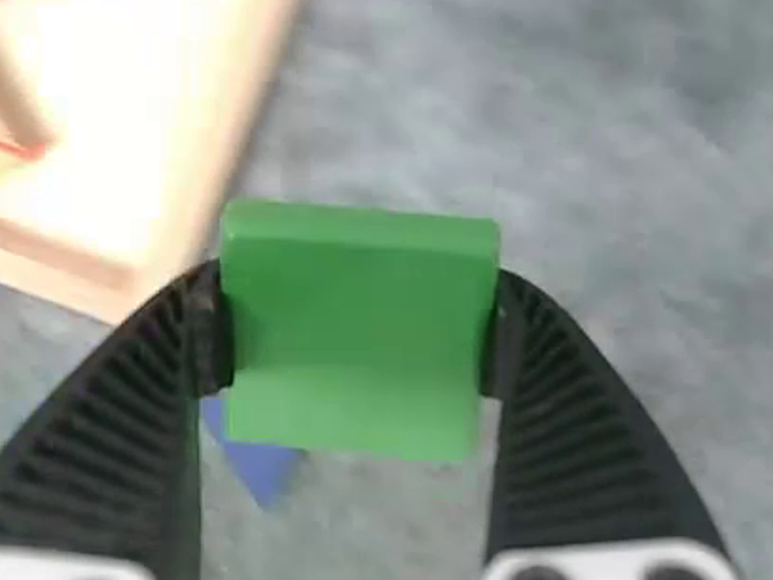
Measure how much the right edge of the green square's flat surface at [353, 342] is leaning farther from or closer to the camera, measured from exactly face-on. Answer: Closer by 4 deg
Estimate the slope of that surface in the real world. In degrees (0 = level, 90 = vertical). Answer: 5 deg
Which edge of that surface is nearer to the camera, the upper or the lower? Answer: Upper
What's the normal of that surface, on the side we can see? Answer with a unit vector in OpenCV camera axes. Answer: (-0.03, 0.46, -0.89)
